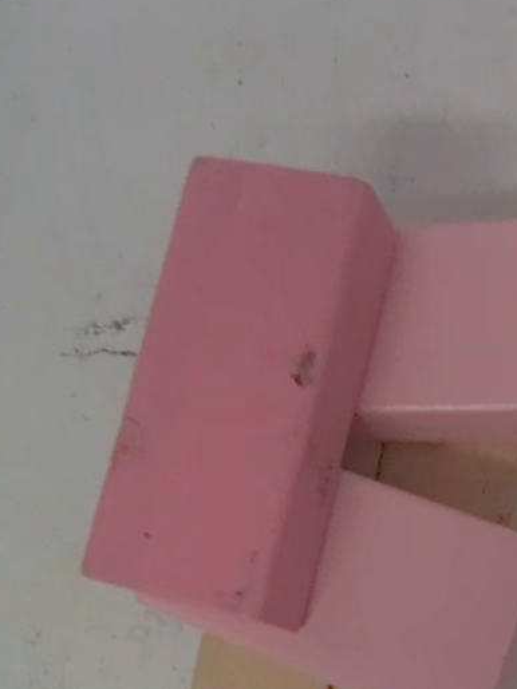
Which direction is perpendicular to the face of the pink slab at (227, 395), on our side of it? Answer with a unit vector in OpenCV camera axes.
x=-0.37, y=-0.36, z=-0.86

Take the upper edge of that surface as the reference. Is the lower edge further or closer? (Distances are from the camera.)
closer

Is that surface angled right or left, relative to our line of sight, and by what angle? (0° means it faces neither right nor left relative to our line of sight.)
left by 25°

